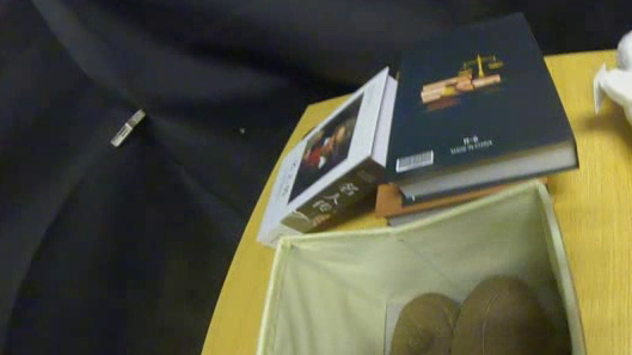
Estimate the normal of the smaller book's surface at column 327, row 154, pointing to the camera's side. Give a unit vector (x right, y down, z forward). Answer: (-0.83, -0.47, -0.31)
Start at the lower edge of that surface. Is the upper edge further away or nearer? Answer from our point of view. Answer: further away
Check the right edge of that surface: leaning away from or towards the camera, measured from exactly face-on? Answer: towards
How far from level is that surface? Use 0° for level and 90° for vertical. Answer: 20°
